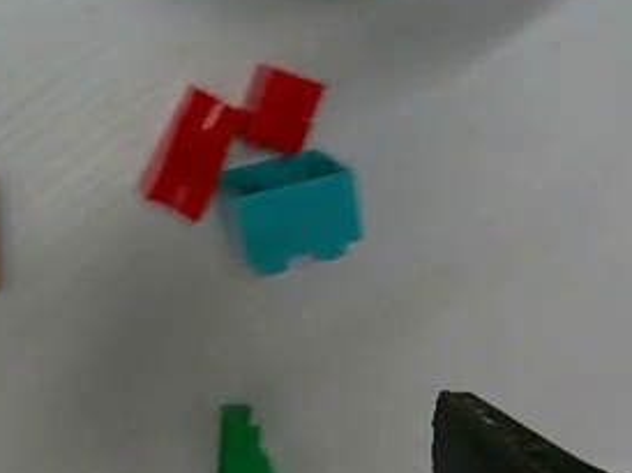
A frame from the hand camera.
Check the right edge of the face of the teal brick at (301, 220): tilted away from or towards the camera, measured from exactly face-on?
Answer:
Away.
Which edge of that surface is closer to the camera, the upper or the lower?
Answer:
Upper.
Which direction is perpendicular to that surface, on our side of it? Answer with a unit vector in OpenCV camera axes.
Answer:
x=0.26, y=0.29, z=-0.92
